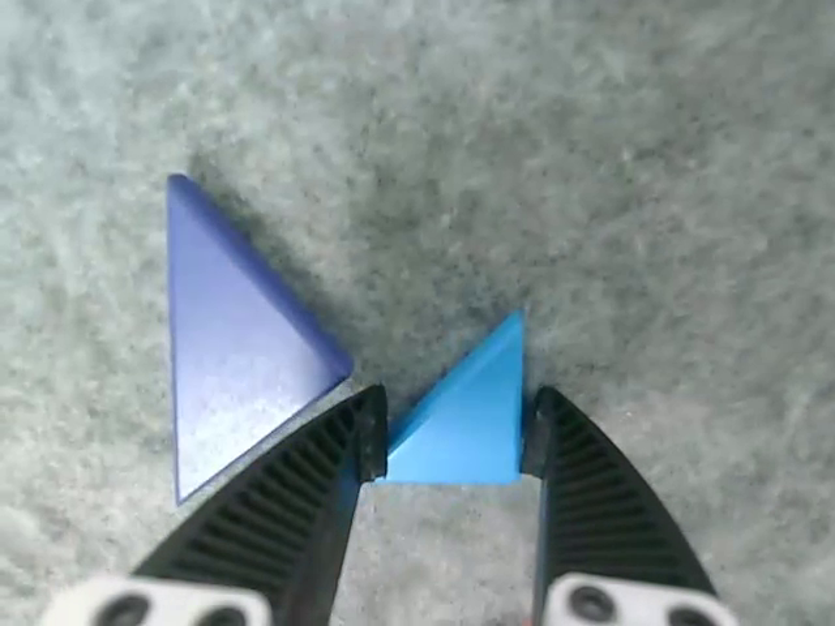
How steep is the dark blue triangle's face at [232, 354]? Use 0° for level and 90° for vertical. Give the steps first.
Normal (right, down, forward): x=-0.09, y=0.33, z=-0.94
Up: x=-0.07, y=0.32, z=-0.94
Result: 1 degree
